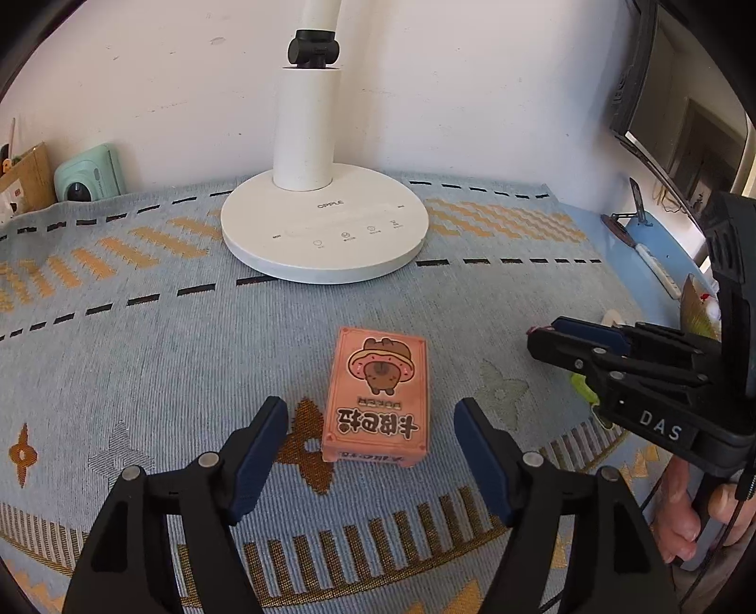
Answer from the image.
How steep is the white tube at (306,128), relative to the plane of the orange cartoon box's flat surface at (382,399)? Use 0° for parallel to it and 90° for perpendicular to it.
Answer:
87°
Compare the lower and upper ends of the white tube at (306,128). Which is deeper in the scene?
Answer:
The lower end
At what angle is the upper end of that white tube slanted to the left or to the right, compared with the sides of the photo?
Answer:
To the right by 4°
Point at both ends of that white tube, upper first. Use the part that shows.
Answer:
(312,67) and (303,191)
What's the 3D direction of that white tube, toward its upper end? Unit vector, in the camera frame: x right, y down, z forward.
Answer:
x=0.18, y=-0.62, z=-0.76
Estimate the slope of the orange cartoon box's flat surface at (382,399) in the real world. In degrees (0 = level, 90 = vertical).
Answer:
1°
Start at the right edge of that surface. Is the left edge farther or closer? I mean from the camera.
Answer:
Closer
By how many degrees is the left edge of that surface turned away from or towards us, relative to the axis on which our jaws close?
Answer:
Towards us by 8°
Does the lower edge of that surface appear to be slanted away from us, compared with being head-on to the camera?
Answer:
No
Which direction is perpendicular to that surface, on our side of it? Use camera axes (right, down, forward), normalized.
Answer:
x=0.17, y=-0.66, z=-0.74
